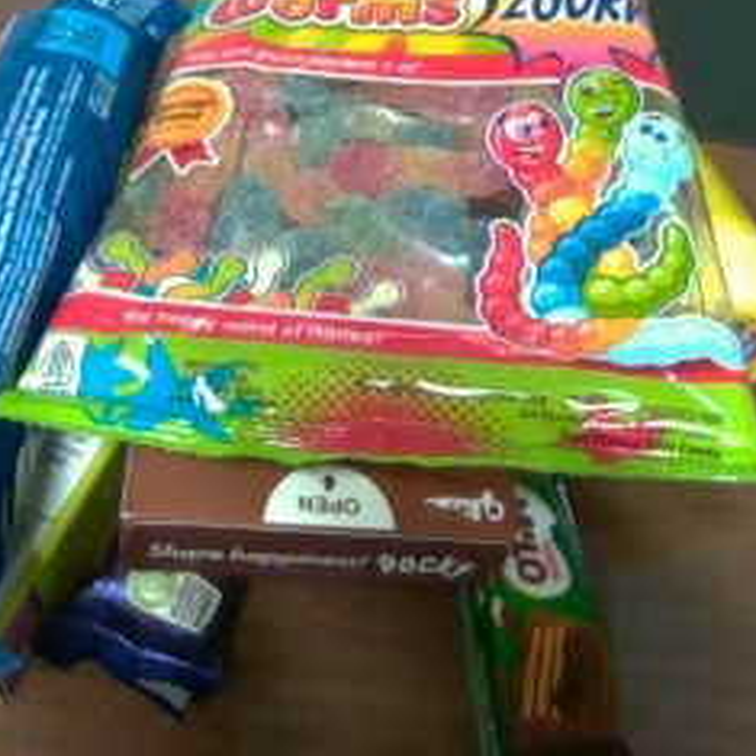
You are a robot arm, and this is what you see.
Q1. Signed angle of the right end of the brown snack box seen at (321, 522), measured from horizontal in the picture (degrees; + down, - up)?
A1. 3

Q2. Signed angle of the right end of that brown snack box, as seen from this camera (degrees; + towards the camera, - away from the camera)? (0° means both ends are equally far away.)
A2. -4

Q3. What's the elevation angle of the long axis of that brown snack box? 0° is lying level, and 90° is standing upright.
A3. 4°

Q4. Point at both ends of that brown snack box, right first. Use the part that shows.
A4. (523, 532) and (122, 512)

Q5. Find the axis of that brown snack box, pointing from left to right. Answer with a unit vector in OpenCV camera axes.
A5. x=0.99, y=0.05, z=0.12

